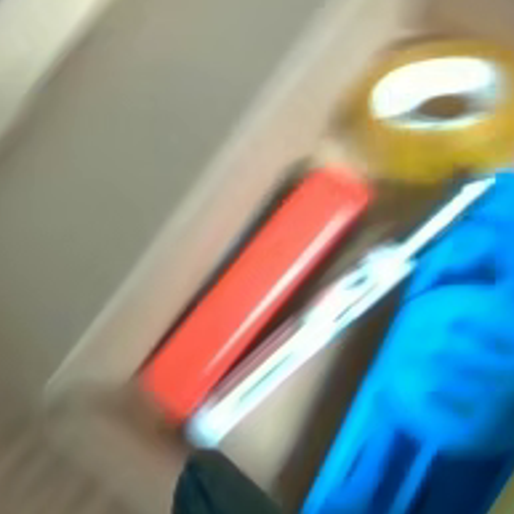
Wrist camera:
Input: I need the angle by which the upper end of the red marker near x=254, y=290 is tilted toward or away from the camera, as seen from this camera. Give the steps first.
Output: Ends: upper x=356, y=174; lower x=155, y=401
Axis, lower to upper (right, down, forward): [0.65, -0.76, -0.04]
Result: 4 degrees toward
